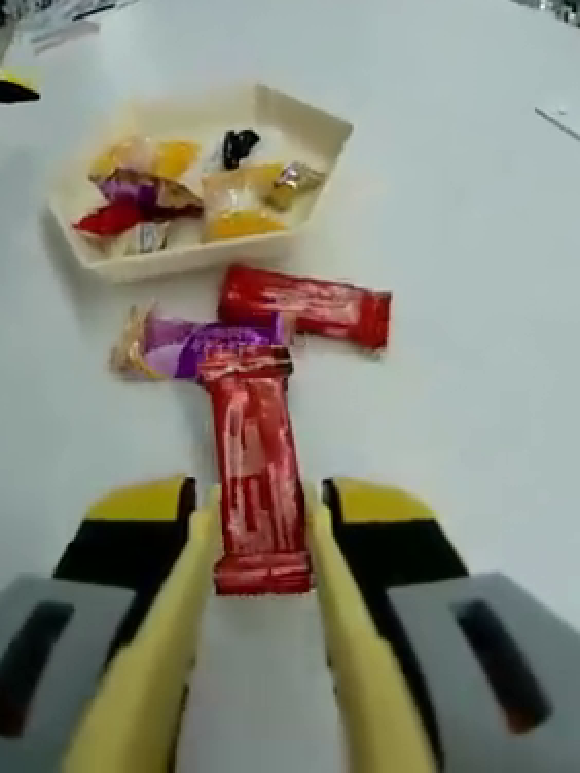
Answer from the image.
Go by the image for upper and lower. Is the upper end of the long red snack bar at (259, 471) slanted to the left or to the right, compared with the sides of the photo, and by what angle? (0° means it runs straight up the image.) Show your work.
Ends: upper (248, 345); lower (271, 596)
Result: 5° left

